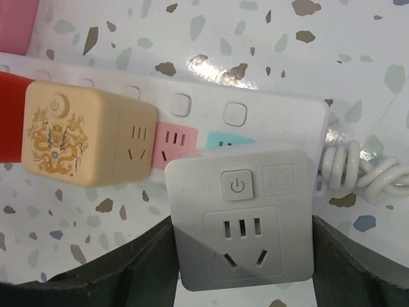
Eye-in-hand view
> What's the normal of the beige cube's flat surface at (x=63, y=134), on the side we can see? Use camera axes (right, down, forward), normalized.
x=-0.39, y=-0.01, z=-0.92
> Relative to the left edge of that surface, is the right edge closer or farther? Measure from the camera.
Closer
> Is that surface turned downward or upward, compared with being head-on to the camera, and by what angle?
Up by 3 degrees
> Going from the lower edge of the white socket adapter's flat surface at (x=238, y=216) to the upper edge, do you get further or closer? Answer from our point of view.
Closer
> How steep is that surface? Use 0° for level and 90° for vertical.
16 degrees
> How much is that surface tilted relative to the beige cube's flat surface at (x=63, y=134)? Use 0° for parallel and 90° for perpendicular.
16 degrees
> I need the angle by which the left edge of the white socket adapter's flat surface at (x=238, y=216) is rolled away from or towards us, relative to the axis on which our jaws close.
0 degrees
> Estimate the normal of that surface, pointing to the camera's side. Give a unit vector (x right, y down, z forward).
x=-0.14, y=0.12, z=-0.98
